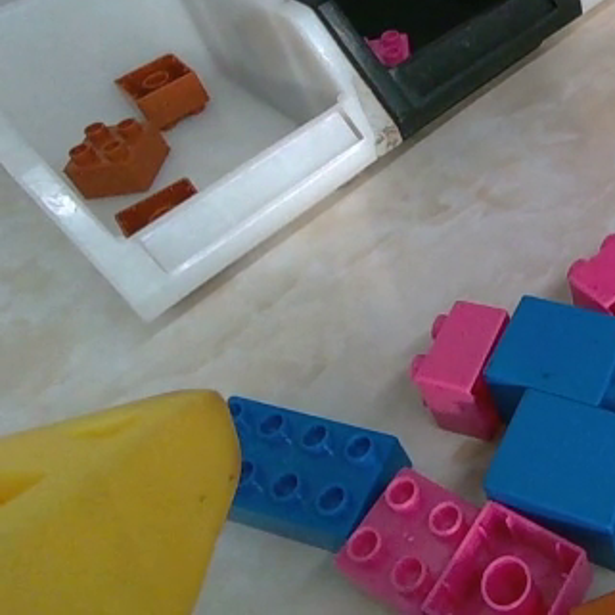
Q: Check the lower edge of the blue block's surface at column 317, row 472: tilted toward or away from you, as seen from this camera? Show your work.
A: Normal (right, down, forward): (-0.37, -0.60, -0.71)
Result: toward
